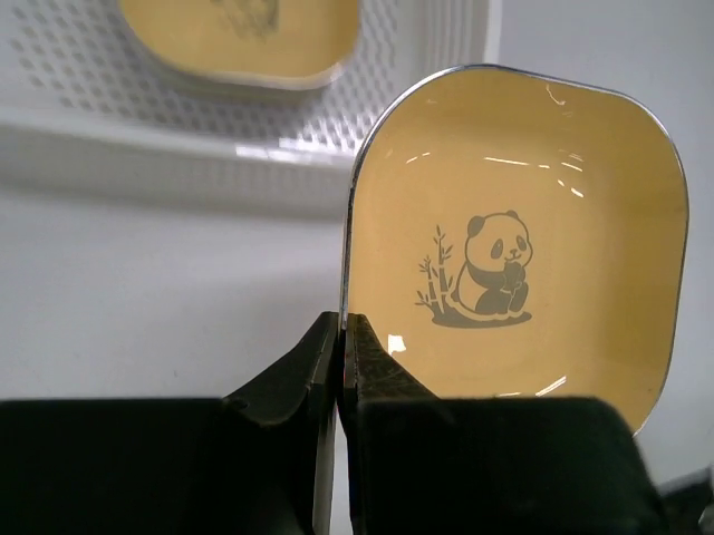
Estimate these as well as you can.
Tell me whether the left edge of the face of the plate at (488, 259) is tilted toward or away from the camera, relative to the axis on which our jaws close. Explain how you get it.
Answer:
Normal (right, down, forward): [0.28, 0.20, -0.94]
Line between the fingertips: [1.00, -0.01, -0.01]
Result: toward the camera
